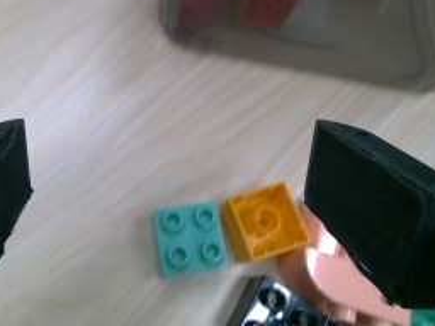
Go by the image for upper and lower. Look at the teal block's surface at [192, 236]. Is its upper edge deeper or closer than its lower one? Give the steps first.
Normal (right, down, forward): x=0.21, y=-0.33, z=-0.92
Result: Deeper

